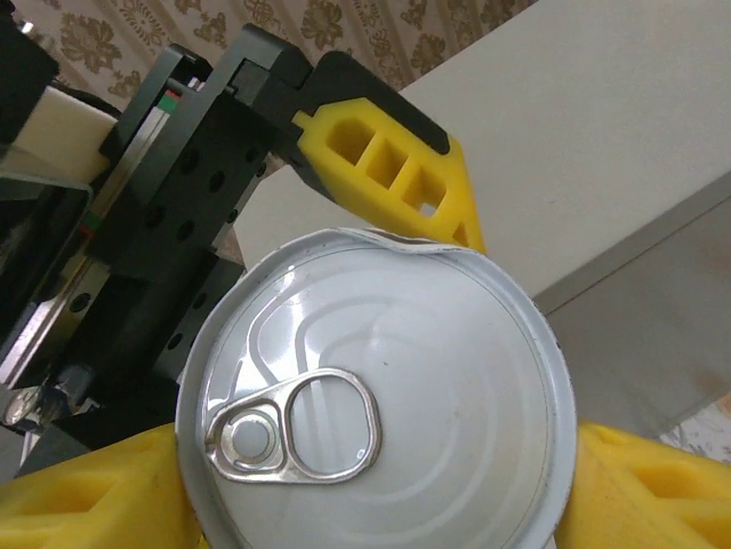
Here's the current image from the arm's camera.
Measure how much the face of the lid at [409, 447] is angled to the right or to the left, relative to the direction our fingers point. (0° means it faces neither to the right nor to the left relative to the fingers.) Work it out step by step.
Normal (right, down, forward): (-0.11, -0.23, -0.97)
Fingers: (0.00, -0.42, 0.91)
Result: 7 degrees left.
